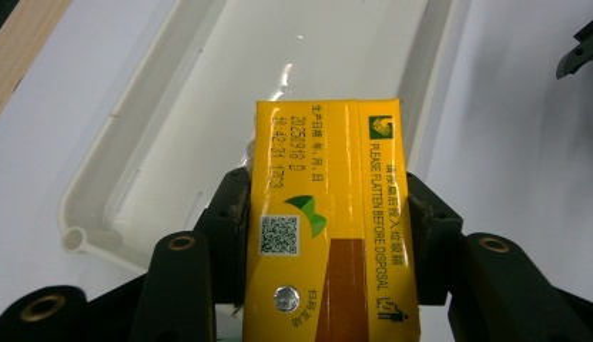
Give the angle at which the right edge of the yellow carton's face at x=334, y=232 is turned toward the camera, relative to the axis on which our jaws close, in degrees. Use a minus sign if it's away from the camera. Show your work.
Normal (right, down, forward): (0.00, -0.33, -0.94)
Line between the fingertips: (1.00, 0.00, 0.02)
Result: 1
